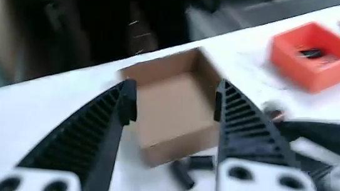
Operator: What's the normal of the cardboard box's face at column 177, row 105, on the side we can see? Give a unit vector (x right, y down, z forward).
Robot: (-0.08, -0.65, -0.75)
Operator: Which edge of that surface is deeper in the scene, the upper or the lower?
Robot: upper
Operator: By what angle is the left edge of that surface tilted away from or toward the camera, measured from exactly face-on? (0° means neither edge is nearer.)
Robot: 4 degrees away
